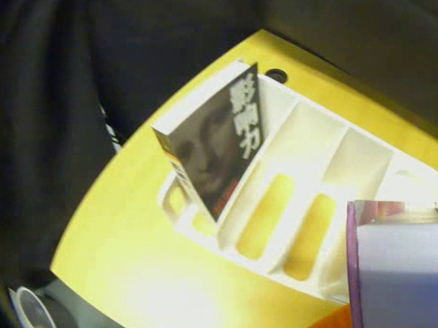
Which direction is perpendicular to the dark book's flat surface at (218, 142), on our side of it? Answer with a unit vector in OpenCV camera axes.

x=0.79, y=0.34, z=-0.51

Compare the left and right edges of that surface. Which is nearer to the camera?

left

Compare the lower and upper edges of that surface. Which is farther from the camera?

lower

